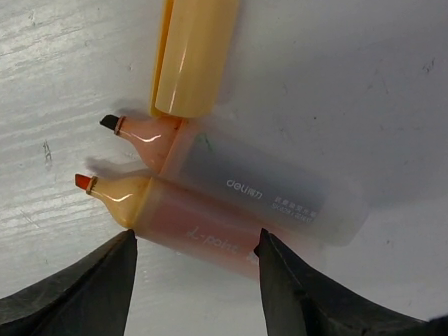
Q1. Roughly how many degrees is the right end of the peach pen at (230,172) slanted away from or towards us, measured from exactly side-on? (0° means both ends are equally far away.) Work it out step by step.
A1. Ends: right (360,228); left (102,117)
Axis, left to right (right, down, forward): [0.89, 0.39, 0.24]
Result: away by 17 degrees

